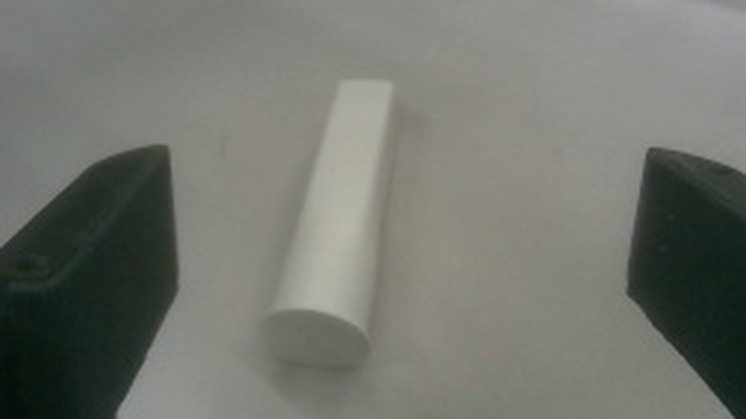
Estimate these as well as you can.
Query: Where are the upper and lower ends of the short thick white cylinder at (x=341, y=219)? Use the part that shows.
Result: (x=368, y=79) and (x=314, y=366)
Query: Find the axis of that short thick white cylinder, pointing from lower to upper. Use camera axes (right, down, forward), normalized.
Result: (0.11, -0.76, 0.64)
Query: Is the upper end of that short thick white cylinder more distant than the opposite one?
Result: Yes.
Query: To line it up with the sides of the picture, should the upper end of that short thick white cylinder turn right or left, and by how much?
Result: Turn it 11° left.
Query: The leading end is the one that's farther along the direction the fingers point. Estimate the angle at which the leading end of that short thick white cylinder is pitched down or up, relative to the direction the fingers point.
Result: 26° up.
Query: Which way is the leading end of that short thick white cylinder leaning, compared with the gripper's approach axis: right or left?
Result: Right.
